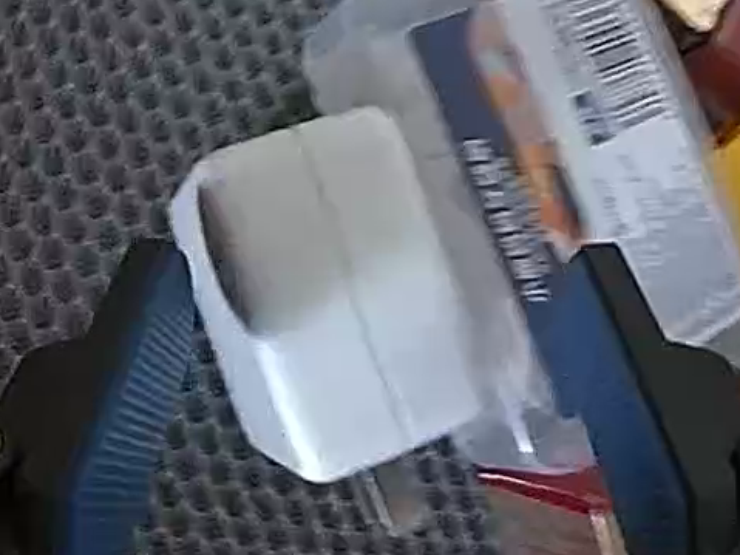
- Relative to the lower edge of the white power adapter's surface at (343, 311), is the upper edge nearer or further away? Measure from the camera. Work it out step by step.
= Normal (right, down, forward): [0.27, 0.11, -0.96]
Result: Nearer.
